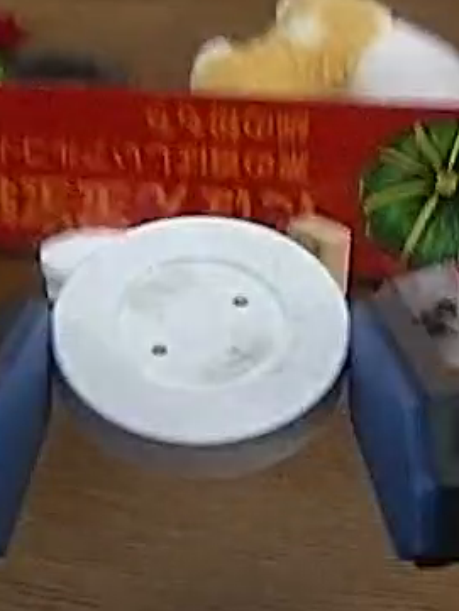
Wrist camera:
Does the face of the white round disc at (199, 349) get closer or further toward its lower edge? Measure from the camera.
closer
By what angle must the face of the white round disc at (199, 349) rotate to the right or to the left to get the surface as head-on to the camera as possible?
turn it 2° right
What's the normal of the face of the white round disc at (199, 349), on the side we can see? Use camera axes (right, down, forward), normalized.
x=-0.02, y=-0.59, z=-0.81
